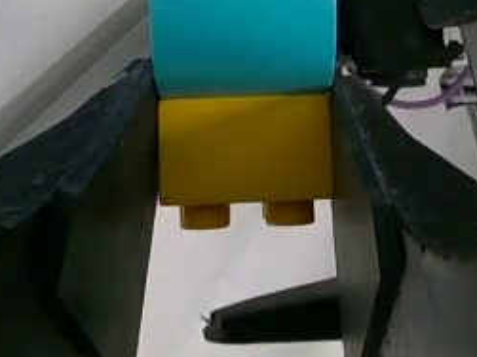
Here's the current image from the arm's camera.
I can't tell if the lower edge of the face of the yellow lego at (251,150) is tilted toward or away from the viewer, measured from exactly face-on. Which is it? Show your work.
Normal (right, down, forward): x=0.00, y=0.22, z=-0.97
Result: Away from the viewer
